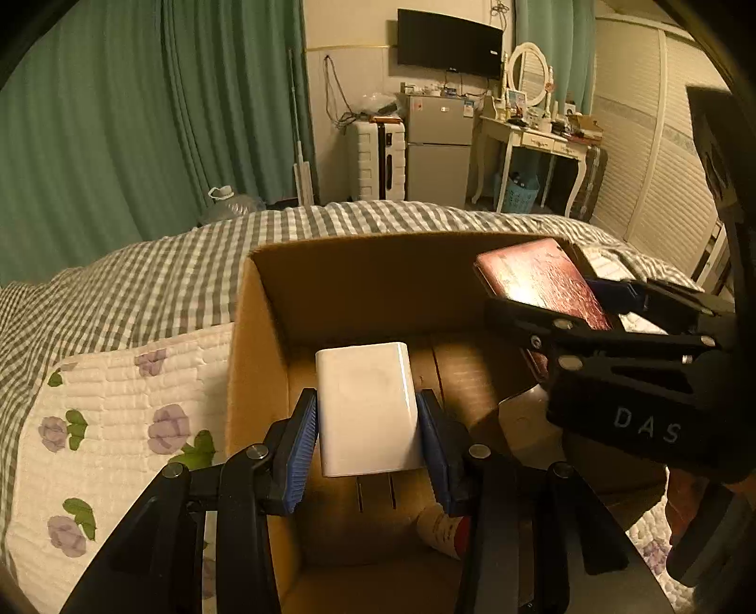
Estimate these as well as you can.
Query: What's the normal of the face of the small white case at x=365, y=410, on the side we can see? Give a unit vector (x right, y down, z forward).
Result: x=0.03, y=-0.52, z=-0.85
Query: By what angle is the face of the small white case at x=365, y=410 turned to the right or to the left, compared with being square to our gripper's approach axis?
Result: 2° to the left
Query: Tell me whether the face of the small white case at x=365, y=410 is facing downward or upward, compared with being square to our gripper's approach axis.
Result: upward
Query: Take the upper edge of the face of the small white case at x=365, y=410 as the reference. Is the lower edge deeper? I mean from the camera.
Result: no
